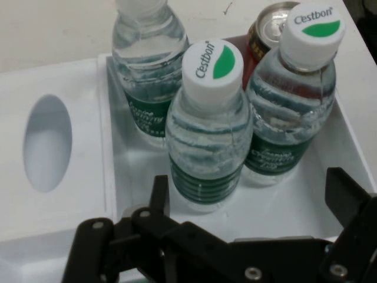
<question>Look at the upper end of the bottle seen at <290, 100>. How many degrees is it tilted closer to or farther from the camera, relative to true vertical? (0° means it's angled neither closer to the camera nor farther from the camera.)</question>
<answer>farther from the camera by 9 degrees</answer>
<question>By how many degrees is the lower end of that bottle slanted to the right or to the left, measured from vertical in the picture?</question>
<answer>to the left by 15 degrees</answer>
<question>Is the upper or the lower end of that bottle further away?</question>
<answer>the lower end</answer>
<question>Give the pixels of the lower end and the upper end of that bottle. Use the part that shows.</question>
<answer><266, 187> and <317, 3></answer>
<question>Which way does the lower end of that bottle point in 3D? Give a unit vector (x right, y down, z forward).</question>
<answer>x=0.04, y=0.60, z=0.80</answer>
